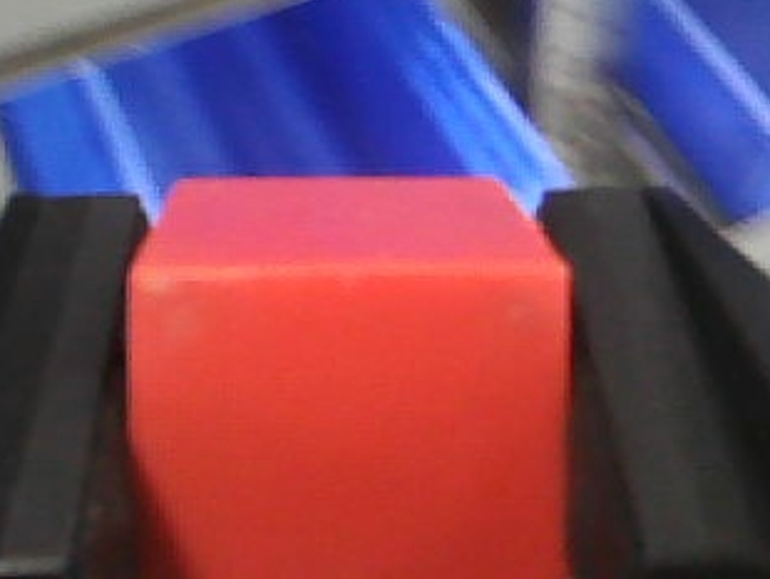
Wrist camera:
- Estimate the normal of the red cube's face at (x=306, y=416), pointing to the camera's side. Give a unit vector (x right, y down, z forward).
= [0.11, 0.45, -0.88]
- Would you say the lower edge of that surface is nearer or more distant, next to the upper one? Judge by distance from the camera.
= More distant.
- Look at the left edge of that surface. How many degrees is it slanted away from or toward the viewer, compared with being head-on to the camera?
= 3 degrees toward the viewer.
